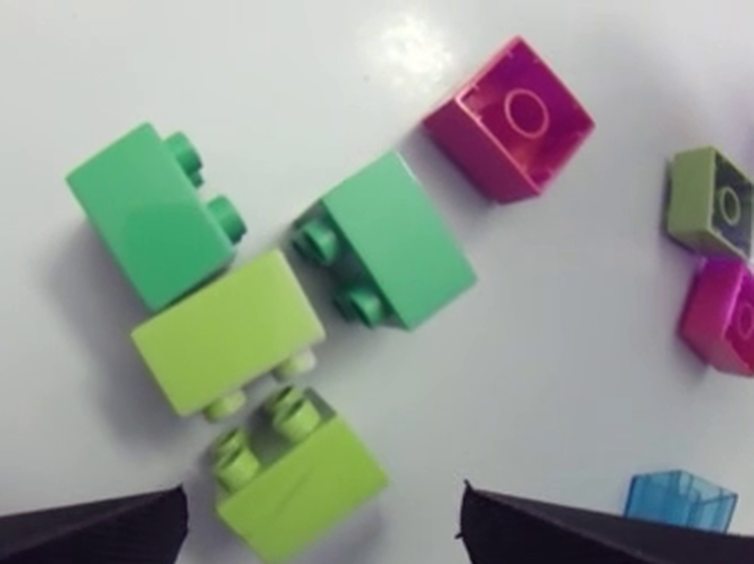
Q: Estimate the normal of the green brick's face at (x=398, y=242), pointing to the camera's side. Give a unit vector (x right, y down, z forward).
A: [0.31, 0.00, -0.95]
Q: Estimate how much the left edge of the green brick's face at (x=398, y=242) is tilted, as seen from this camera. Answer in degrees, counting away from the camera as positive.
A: -21
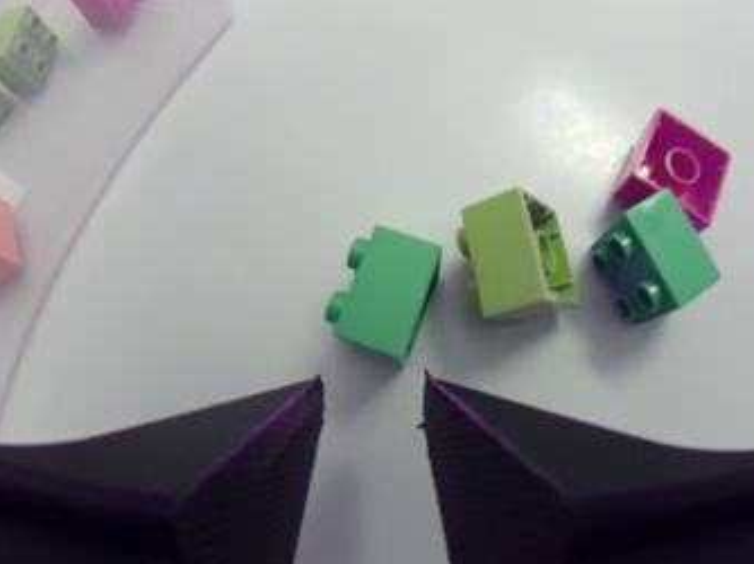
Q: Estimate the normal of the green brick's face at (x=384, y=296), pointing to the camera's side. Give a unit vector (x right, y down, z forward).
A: [-0.06, -0.24, -0.97]
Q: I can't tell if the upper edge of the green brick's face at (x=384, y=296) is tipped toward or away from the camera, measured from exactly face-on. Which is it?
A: away from the camera
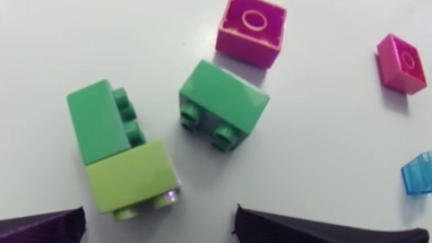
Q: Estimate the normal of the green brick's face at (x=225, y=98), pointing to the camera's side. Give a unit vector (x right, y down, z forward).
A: [0.11, -0.29, -0.95]
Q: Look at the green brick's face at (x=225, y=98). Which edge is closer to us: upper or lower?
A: the lower edge
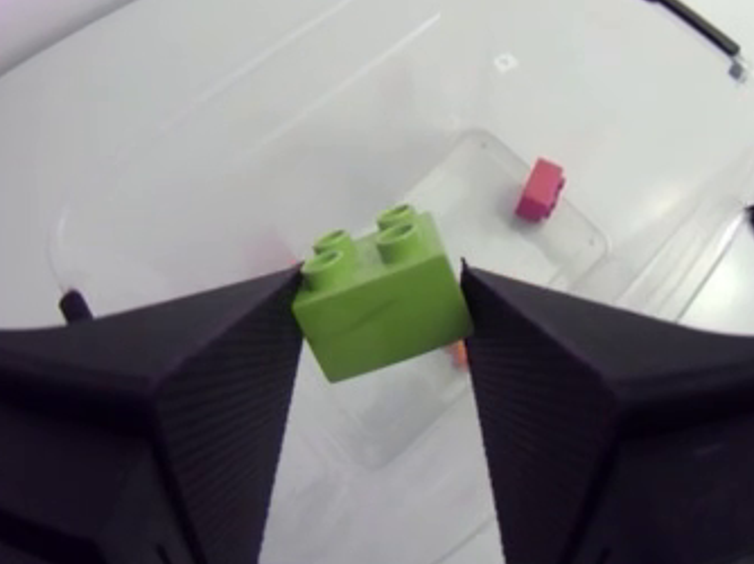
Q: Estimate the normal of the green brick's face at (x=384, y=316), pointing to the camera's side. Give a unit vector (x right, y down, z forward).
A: [0.05, 0.35, -0.93]
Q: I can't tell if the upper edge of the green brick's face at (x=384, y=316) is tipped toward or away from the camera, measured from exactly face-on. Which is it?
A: toward the camera
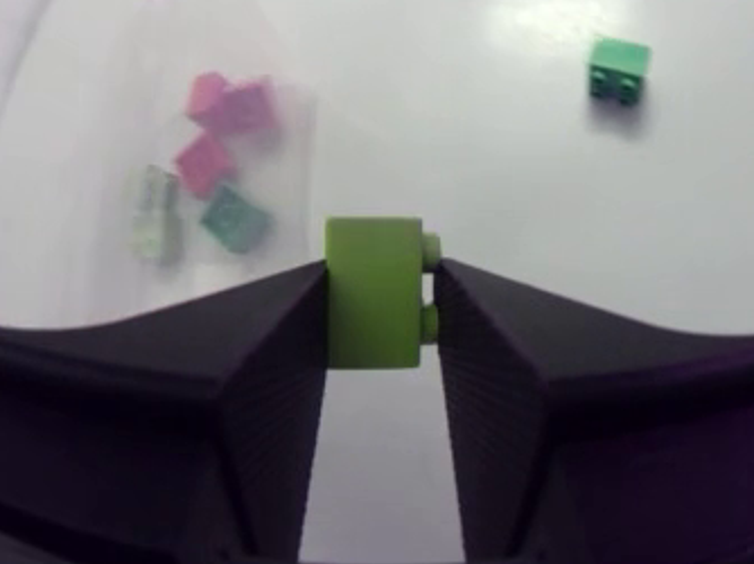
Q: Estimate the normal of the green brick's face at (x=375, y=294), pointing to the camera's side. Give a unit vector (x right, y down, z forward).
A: [0.03, 0.11, -0.99]
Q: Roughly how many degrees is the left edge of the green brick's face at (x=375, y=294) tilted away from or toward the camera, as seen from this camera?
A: 2° toward the camera
